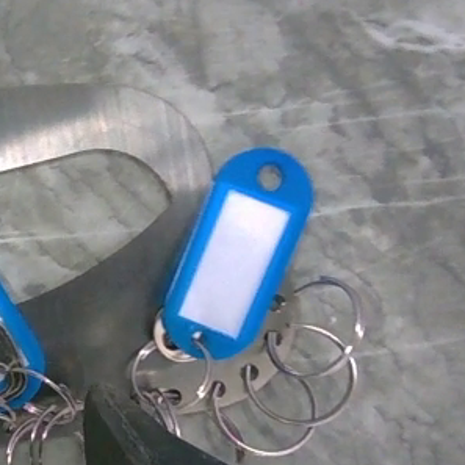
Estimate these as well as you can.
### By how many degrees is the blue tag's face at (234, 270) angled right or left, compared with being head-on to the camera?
right by 12°

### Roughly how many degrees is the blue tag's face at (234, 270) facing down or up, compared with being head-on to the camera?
down by 4°

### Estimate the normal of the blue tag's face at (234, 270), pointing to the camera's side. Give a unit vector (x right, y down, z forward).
[0.21, 0.01, -0.98]

